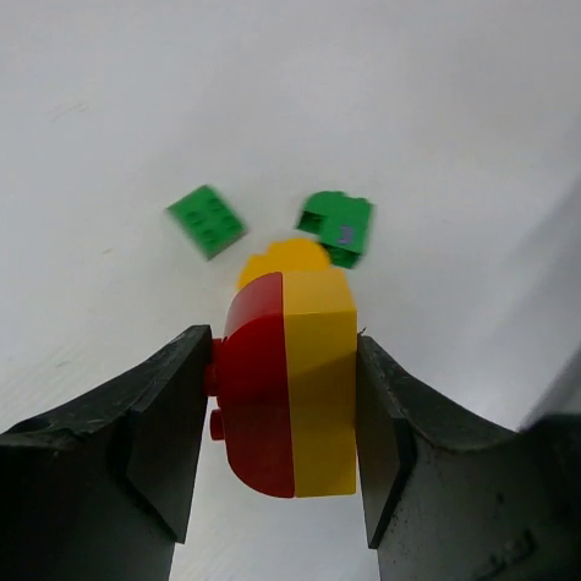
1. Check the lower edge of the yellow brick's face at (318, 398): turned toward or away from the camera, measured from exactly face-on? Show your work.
Normal (right, down, forward): (0.04, 0.31, -0.95)
Result: away from the camera
